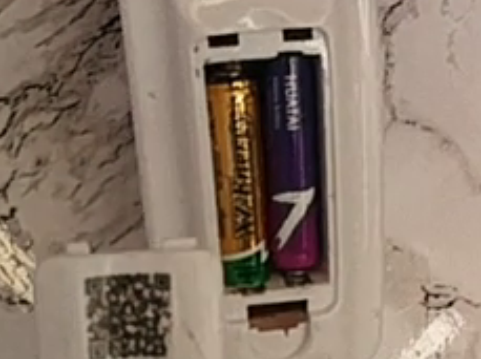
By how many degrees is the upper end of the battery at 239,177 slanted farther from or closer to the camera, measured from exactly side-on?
Closer to the camera by 14°.

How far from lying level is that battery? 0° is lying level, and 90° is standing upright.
25°.

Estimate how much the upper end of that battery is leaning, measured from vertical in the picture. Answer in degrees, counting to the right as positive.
-4

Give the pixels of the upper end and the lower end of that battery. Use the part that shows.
231,64 and 246,291

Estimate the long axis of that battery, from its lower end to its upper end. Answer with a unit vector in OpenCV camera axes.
[-0.06, -0.97, -0.24]

